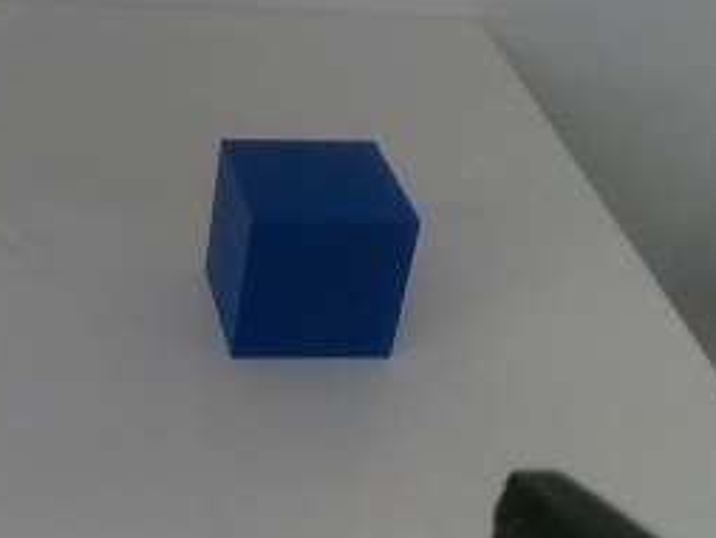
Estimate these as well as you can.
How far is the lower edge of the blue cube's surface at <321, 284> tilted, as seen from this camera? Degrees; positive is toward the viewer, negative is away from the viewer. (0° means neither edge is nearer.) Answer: -42
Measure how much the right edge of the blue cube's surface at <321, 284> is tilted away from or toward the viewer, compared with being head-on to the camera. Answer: away from the viewer by 16°
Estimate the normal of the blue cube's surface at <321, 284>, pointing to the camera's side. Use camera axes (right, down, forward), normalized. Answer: x=0.22, y=0.64, z=-0.73
